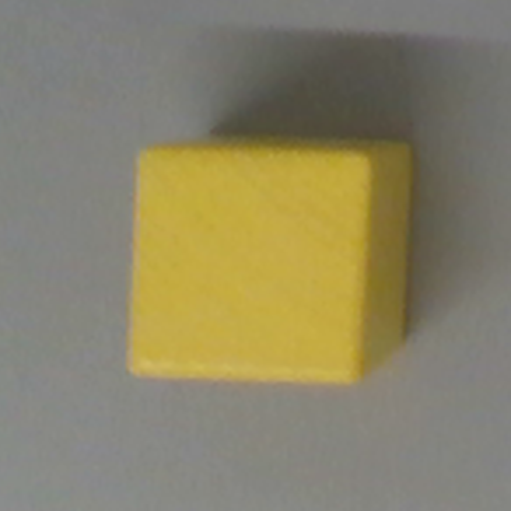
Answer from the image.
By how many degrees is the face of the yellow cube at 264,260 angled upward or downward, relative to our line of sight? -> 5 degrees downward
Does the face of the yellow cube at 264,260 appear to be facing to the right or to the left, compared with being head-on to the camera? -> To the left
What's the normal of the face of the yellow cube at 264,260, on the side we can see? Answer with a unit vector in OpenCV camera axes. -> [-0.20, 0.08, -0.98]
